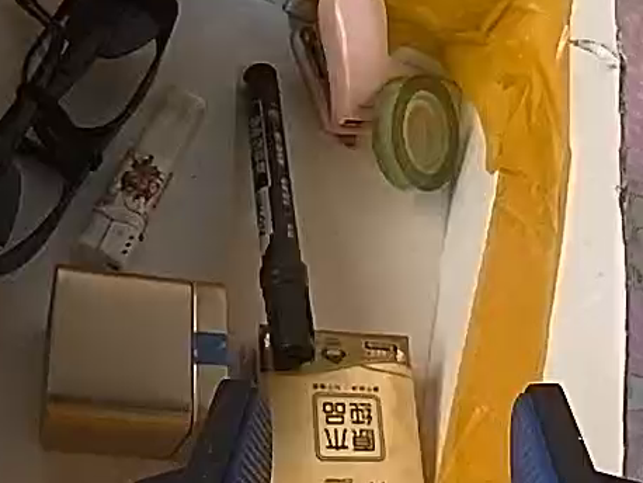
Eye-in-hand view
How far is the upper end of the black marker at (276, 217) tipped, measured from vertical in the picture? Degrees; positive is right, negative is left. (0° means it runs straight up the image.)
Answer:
-7
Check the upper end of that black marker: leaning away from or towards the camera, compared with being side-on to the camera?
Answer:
away
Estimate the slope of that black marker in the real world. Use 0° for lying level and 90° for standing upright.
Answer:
12 deg
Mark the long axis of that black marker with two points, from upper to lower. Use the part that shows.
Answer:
(259, 63) and (295, 370)
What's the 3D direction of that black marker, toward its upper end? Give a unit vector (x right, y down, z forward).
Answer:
x=-0.13, y=-0.79, z=0.60
